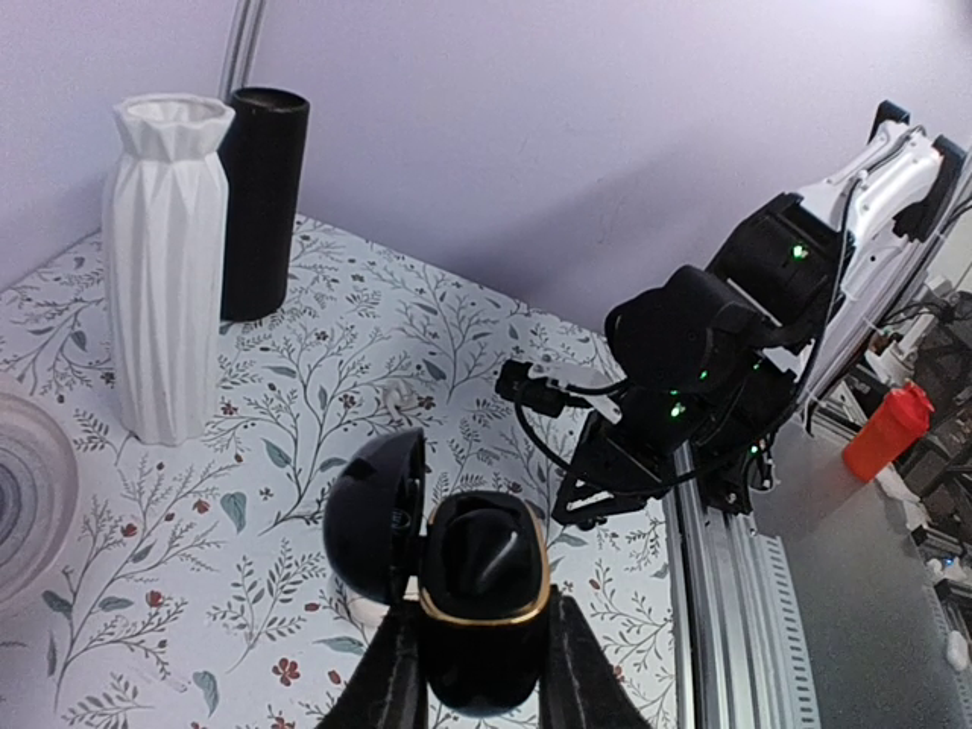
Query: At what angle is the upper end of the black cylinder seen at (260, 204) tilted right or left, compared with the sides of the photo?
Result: 4 deg right
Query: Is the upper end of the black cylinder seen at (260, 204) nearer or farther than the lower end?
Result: nearer
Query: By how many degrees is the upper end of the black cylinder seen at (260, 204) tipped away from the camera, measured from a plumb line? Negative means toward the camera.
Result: 2
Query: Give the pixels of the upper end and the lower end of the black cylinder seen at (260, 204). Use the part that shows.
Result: (271, 88) and (255, 319)
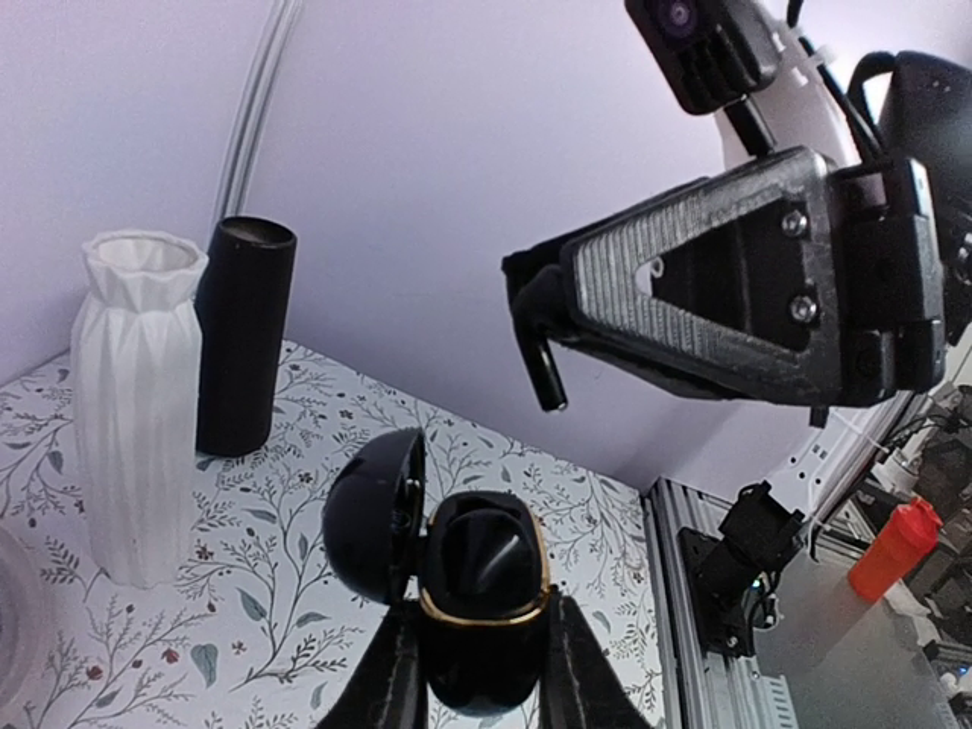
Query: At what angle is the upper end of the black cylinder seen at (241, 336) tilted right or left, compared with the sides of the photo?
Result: 5 deg right
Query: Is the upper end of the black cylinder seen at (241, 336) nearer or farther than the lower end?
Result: nearer
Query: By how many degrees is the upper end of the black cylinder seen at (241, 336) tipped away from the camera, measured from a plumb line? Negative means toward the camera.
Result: 3
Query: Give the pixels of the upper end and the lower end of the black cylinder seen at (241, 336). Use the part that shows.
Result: (257, 218) and (234, 456)
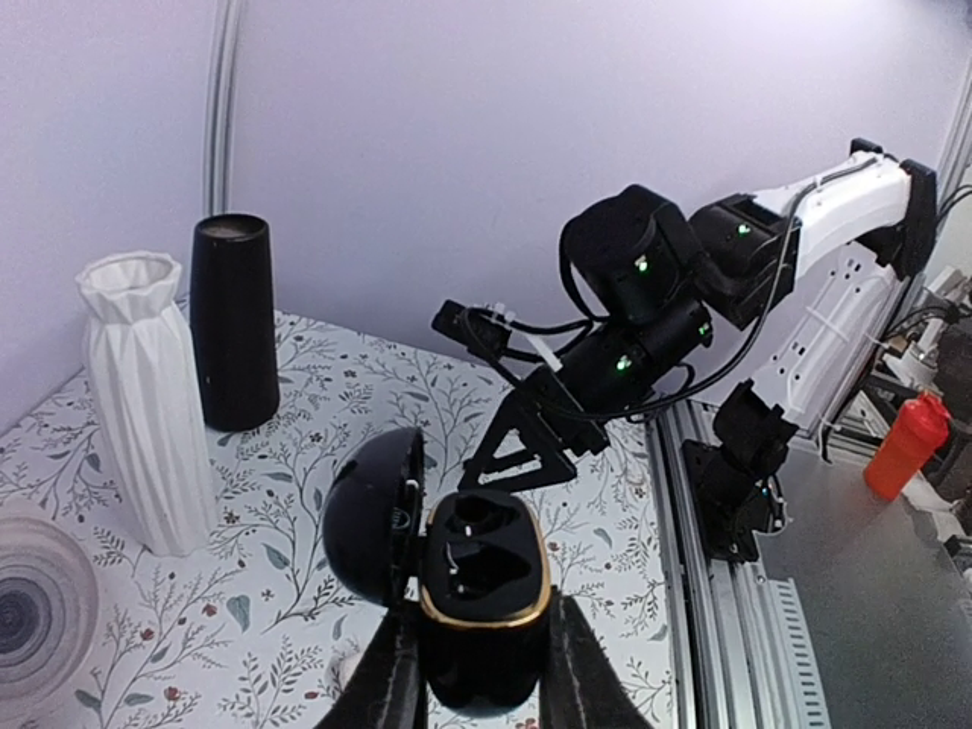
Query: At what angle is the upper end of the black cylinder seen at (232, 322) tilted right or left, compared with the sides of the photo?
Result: 5 deg left
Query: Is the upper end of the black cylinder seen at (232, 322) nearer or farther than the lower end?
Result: nearer
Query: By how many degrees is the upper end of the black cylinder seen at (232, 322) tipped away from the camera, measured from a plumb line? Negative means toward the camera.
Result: 2
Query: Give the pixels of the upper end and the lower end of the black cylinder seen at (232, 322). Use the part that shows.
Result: (226, 214) and (246, 430)
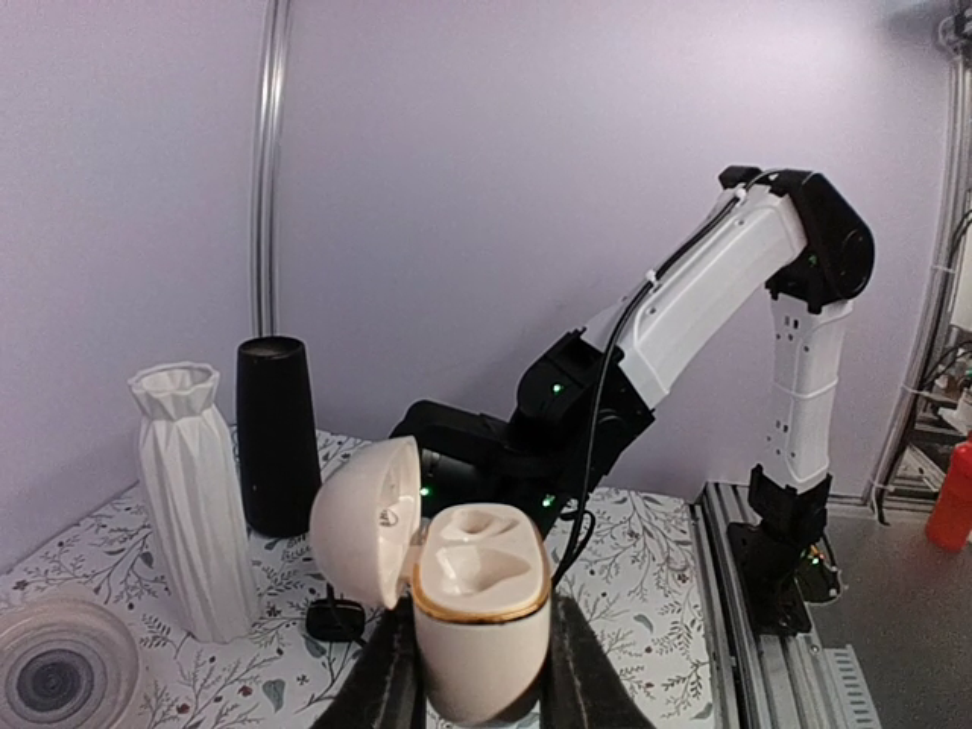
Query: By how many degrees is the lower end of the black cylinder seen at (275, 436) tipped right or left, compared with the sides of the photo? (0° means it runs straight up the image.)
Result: 3 deg right
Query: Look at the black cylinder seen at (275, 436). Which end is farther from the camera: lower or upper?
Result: lower
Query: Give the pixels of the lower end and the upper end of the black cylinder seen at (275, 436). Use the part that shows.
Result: (283, 537) and (272, 336)
